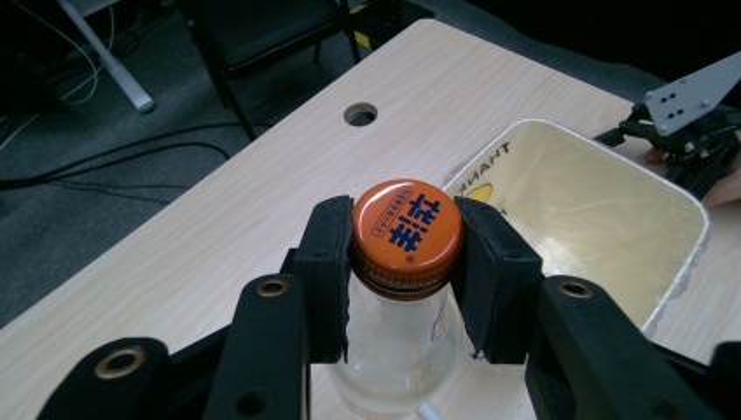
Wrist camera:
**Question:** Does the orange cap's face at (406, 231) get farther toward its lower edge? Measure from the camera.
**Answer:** No.

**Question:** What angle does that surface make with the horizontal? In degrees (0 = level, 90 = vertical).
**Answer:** 6 degrees.

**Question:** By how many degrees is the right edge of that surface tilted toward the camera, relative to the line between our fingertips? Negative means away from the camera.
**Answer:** 1

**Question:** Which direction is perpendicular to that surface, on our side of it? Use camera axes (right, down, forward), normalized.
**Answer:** x=-0.02, y=-0.58, z=-0.81

